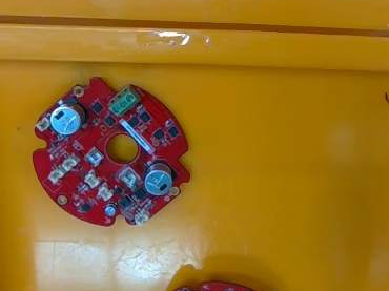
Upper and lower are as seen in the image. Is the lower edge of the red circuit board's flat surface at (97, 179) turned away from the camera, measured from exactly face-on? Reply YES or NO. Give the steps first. Normal (right, down, forward): (0.03, 0.25, -0.97)
Result: YES
